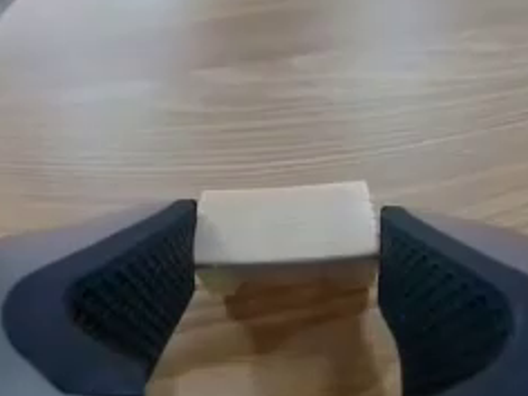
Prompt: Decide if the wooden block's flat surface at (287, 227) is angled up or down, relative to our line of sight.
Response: up

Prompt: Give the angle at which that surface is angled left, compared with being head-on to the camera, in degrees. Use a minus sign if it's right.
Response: 5

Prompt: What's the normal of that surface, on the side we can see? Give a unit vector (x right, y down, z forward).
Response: x=-0.13, y=-0.47, z=-0.87

